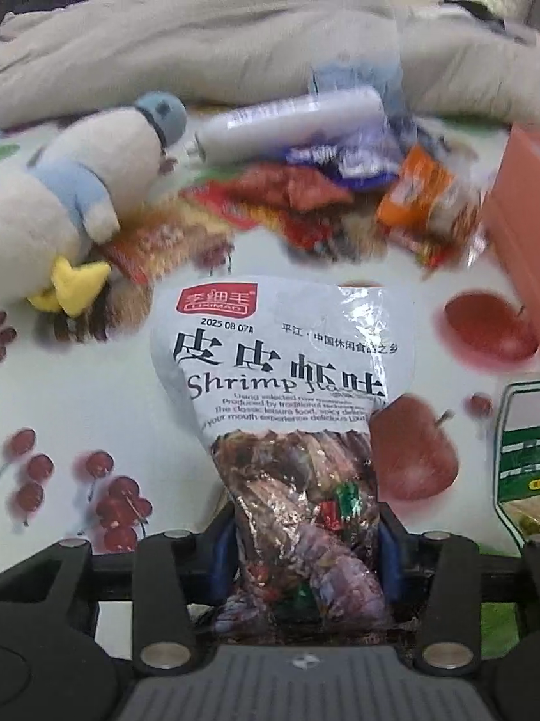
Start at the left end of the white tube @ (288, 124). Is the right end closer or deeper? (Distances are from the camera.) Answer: Deeper.
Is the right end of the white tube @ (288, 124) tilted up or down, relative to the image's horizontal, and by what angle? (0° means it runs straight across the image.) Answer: Up by 13°.
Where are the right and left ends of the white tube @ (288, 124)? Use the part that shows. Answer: (383, 106) and (194, 149)
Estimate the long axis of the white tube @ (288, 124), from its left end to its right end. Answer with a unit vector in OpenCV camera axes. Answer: x=0.94, y=-0.34, z=0.09
